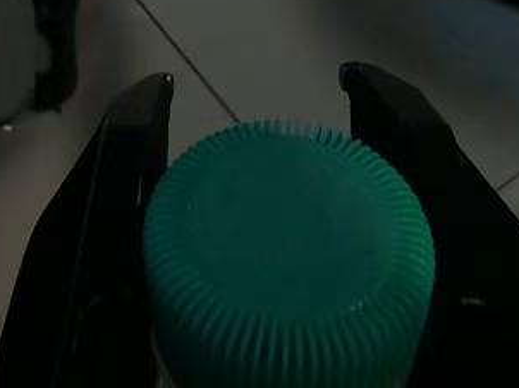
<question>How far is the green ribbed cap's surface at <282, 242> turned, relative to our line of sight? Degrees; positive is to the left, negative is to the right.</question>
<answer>-2</answer>
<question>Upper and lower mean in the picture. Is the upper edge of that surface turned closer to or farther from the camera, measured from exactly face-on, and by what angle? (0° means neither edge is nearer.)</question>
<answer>31 deg farther</answer>
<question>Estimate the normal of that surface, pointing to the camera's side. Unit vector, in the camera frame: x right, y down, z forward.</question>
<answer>[0.00, -0.57, -0.82]</answer>
